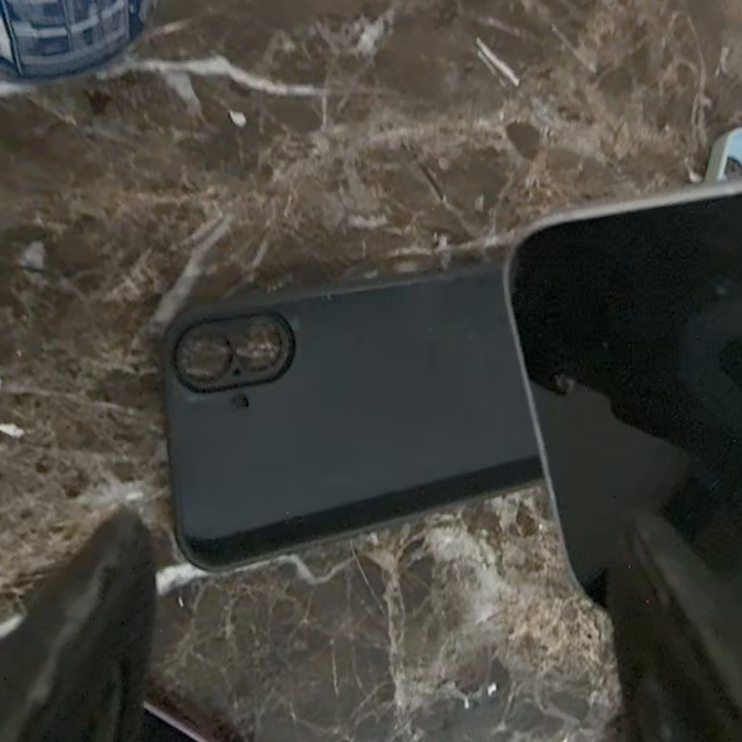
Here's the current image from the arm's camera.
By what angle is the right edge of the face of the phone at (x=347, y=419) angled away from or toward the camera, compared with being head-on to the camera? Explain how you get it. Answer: Normal (right, down, forward): x=0.26, y=-0.14, z=-0.95
Result: Away by 14 degrees
